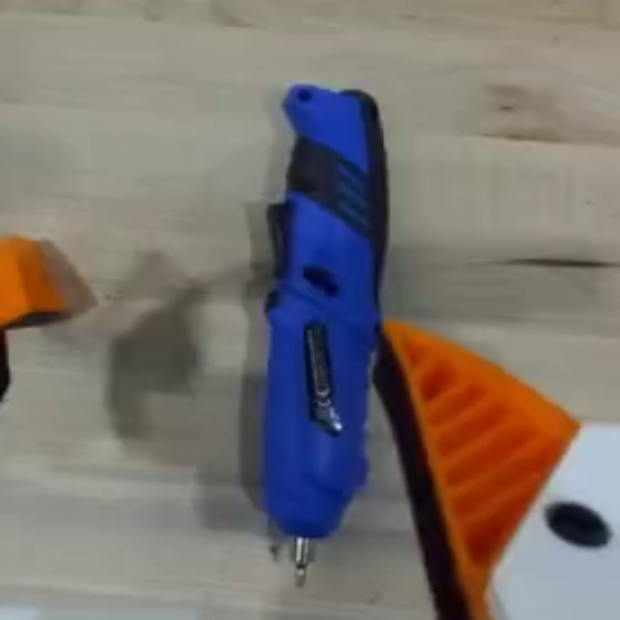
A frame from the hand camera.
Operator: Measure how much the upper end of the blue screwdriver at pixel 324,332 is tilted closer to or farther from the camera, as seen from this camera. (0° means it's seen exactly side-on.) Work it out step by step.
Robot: Ends: upper 345,86; lower 302,583
Axis, lower to upper (right, down, forward): x=0.09, y=-1.00, z=0.04
Result: 1 degree farther
